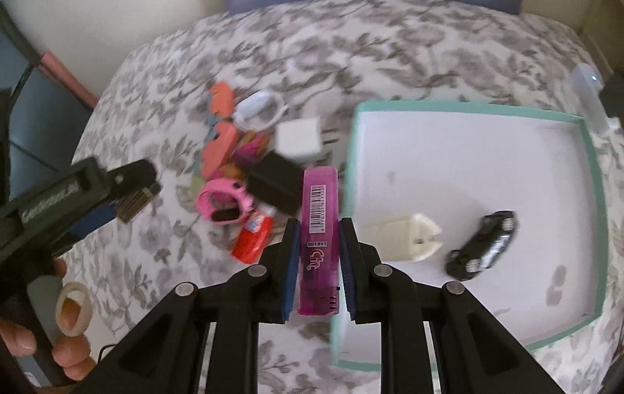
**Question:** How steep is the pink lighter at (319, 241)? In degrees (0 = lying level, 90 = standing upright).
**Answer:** 1 degree

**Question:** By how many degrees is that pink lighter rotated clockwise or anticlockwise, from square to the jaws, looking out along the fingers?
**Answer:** Clockwise by 2 degrees

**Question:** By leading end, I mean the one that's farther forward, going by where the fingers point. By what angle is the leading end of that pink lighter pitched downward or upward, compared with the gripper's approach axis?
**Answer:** Upward by 50 degrees

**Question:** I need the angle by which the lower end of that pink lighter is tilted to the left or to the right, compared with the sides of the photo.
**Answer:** To the left by 2 degrees

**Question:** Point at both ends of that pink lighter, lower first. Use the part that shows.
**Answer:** (317, 315) and (321, 166)

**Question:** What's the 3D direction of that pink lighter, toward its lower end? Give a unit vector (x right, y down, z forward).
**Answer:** x=-0.04, y=0.96, z=-0.28

